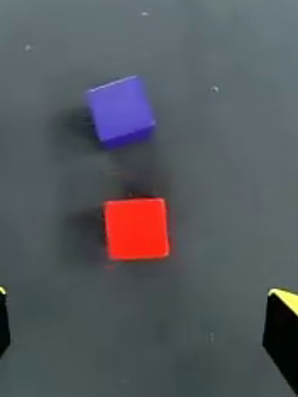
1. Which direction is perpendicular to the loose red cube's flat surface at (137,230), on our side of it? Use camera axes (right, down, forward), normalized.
[0.01, -0.05, -1.00]
